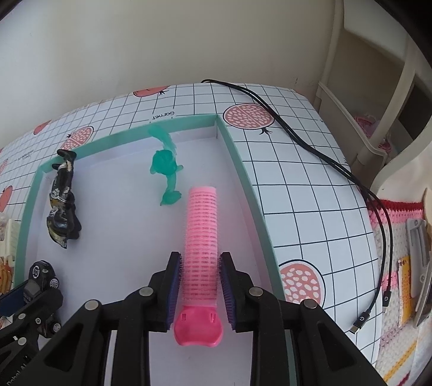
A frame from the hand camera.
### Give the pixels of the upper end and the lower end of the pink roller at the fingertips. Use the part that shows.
(204, 186) and (196, 346)

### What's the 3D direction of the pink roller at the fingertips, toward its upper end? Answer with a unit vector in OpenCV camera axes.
[0.00, -0.84, 0.54]

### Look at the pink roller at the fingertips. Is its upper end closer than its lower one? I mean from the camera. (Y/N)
N

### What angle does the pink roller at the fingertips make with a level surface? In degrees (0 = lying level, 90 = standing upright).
1°

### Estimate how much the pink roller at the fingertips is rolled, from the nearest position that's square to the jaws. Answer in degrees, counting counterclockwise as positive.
-4

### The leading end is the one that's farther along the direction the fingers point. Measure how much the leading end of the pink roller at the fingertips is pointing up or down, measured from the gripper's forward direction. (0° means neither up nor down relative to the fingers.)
up by 48°

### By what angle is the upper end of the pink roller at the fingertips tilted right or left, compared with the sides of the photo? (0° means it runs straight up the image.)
right by 3°

